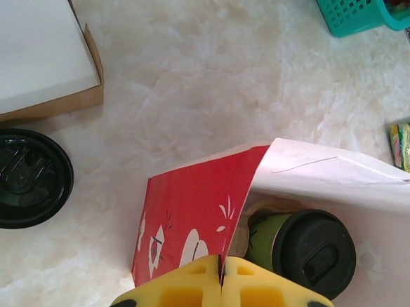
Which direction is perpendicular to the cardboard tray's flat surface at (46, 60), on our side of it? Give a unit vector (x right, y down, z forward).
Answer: x=0.32, y=-0.13, z=-0.94
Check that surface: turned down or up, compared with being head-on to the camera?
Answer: Up
